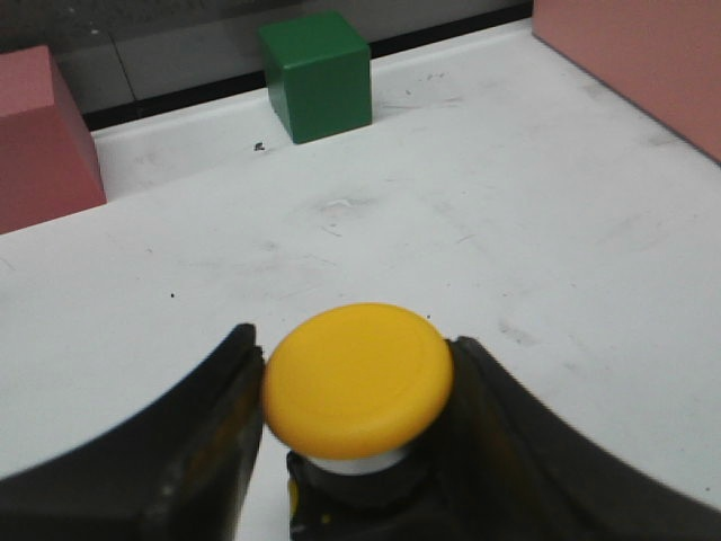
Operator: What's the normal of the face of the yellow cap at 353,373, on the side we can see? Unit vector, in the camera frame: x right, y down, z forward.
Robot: x=-0.07, y=-0.77, z=-0.64
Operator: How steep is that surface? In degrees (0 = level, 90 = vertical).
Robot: 10 deg
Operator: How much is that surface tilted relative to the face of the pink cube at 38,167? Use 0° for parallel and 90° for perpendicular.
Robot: 79 deg
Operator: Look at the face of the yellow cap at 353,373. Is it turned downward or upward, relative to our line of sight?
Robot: Up
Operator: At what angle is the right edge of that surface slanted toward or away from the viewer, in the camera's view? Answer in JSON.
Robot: {"direction": "toward", "degrees": 6}
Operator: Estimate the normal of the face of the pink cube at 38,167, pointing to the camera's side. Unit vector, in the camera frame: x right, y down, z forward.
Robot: x=0.40, y=0.70, z=-0.59
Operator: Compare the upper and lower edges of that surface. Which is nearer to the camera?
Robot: The upper edge
